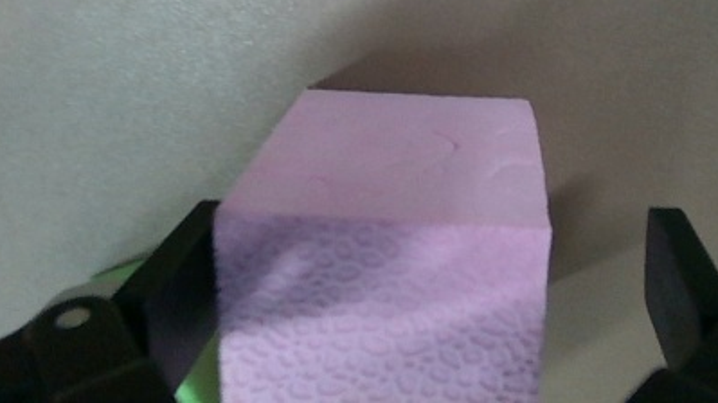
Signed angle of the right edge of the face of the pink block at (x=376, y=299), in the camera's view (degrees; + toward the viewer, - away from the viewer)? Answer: 11
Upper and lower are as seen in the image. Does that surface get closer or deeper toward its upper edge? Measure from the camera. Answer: Closer
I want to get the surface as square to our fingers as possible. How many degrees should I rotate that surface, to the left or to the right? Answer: Turn it to the right by 1 deg
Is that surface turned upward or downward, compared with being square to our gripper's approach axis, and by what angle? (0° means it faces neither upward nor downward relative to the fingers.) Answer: Downward by 7 deg
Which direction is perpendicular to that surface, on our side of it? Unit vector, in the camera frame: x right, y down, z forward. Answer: (-0.18, 0.49, -0.85)
